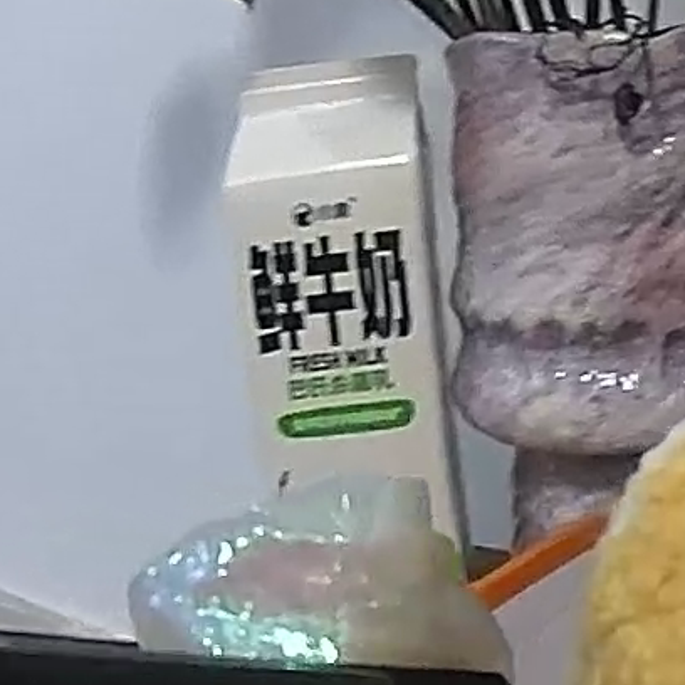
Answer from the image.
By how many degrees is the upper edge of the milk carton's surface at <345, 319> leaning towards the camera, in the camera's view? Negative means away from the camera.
11
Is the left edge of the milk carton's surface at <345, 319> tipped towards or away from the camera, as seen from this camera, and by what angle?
Away by 9°
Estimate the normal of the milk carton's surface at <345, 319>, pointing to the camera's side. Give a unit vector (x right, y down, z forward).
[-0.15, 0.21, -0.97]
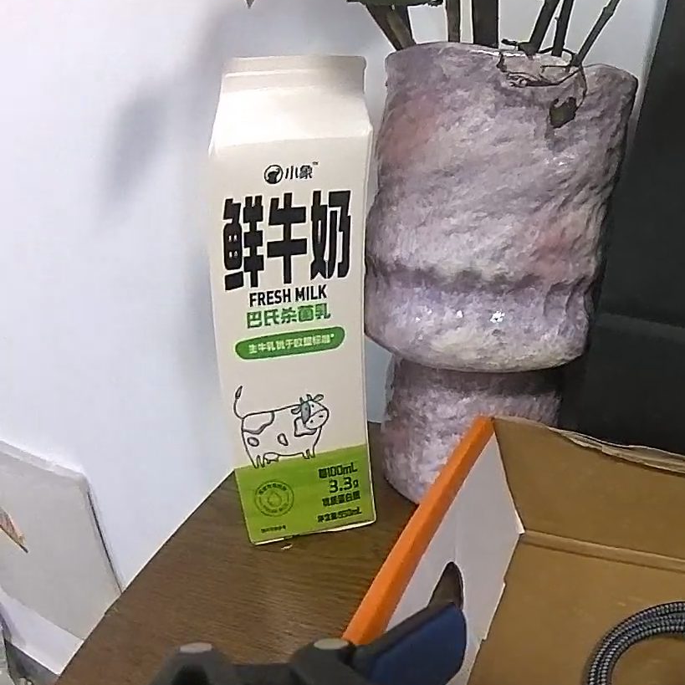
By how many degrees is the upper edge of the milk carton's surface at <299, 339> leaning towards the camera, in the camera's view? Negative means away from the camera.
19
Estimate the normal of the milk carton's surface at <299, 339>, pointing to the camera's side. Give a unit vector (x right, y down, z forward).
[0.14, 0.33, -0.93]
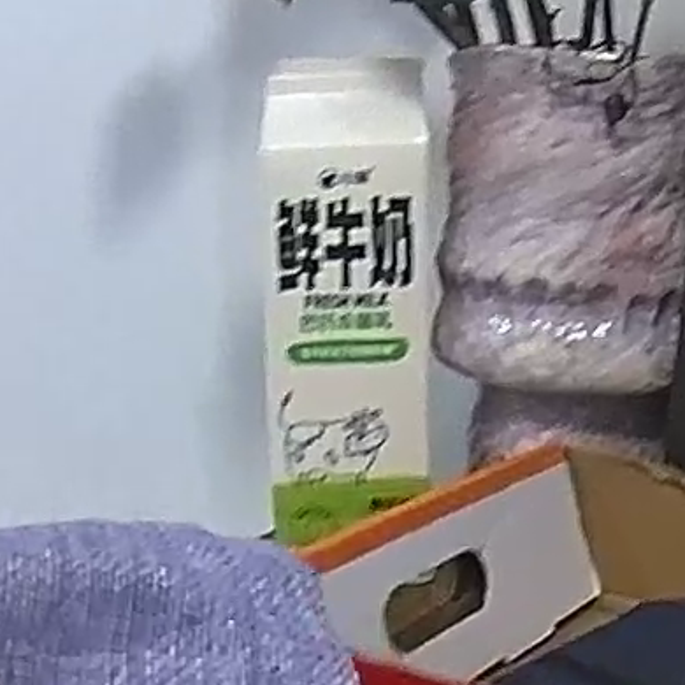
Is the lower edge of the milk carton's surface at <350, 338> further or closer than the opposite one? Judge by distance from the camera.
Further
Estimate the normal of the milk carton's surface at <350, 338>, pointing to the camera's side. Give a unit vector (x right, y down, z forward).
[-0.02, 0.17, -0.99]
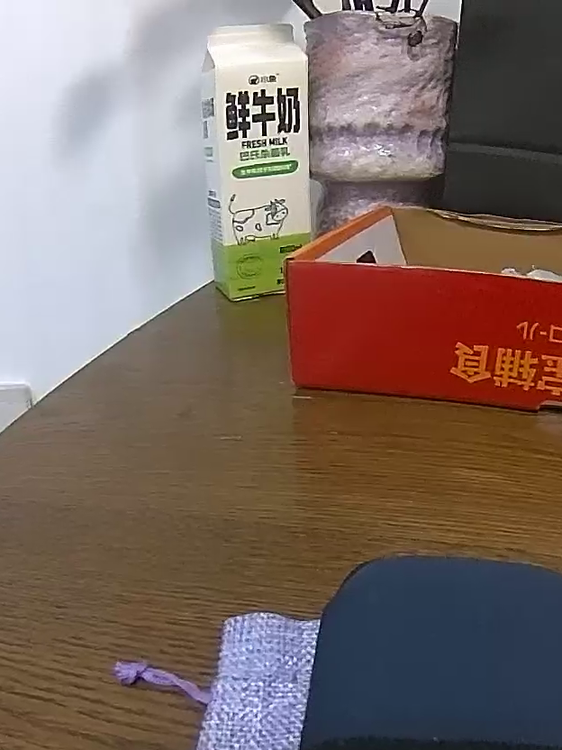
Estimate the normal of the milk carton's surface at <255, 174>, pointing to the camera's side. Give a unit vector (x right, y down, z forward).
[0.27, 0.32, -0.91]
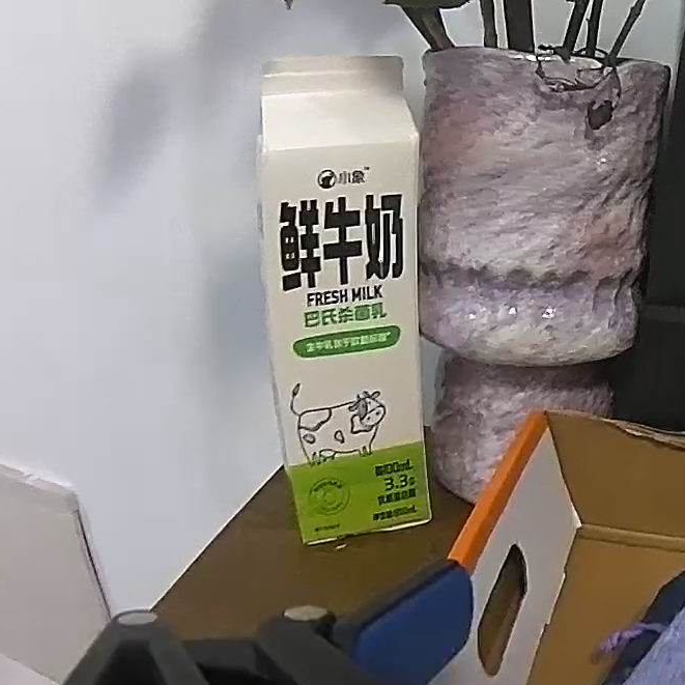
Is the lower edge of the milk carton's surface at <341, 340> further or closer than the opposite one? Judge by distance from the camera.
Further
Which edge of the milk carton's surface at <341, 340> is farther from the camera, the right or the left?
Right
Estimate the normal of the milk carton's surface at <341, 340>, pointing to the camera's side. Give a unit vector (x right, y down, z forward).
[0.15, 0.33, -0.93]
